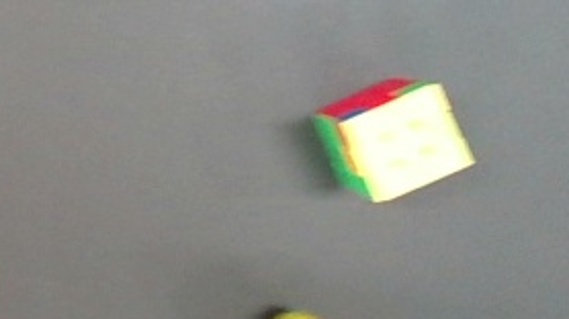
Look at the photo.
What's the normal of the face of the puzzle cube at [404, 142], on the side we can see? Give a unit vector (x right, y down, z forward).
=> x=0.29, y=0.17, z=-0.94
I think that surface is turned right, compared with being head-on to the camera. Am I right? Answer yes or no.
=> Yes
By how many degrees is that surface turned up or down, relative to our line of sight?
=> 9 degrees down
